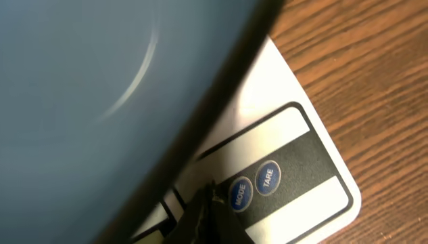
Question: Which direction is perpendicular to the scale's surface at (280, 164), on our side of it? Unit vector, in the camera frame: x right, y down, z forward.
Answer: x=0.02, y=-0.02, z=-1.00

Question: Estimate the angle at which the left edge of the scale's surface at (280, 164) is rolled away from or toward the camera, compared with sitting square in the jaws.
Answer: 1° toward

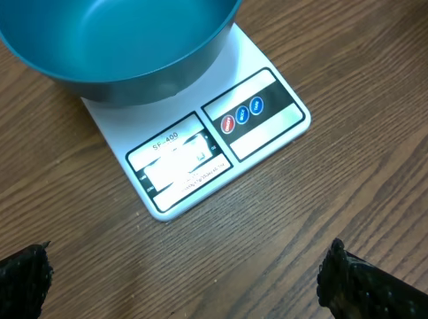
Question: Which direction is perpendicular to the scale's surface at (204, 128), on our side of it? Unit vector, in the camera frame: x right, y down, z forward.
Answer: x=0.05, y=-0.23, z=-0.97

